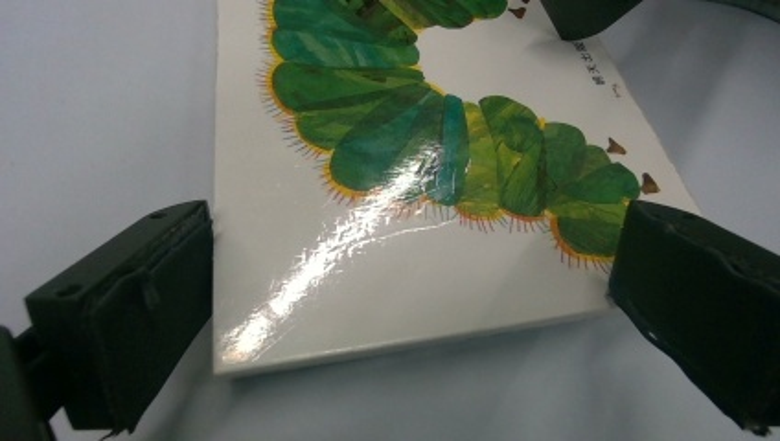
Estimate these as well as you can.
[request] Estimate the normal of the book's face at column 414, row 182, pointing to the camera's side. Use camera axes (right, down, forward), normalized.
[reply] [0.11, -0.43, -0.90]
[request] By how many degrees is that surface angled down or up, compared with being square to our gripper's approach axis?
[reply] 43° up
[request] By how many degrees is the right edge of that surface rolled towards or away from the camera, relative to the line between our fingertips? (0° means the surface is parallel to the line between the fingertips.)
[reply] 7° away
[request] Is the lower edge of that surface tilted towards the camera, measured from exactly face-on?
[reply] yes
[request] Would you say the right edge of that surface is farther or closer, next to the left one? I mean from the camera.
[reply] farther
